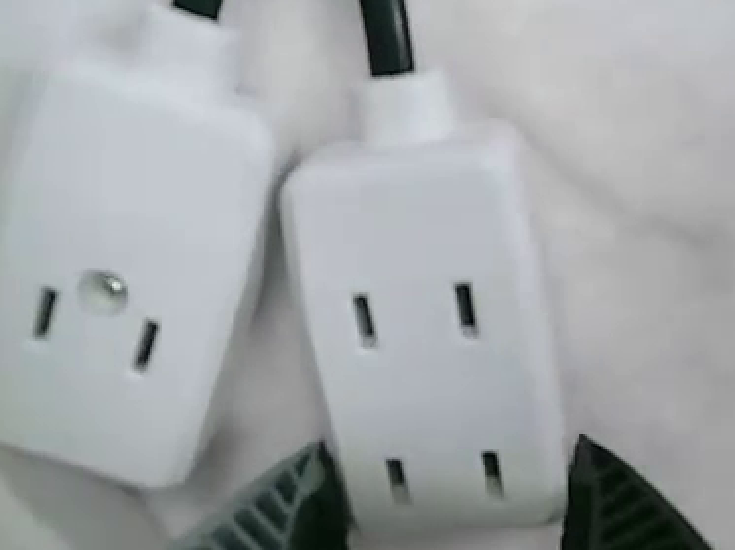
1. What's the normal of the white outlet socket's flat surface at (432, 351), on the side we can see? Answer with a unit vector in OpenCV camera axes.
[-0.10, 0.33, -0.94]
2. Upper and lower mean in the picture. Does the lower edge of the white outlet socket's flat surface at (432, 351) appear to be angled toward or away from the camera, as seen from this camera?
Away
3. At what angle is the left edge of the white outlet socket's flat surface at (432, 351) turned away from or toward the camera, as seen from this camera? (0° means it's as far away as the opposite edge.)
2 deg away
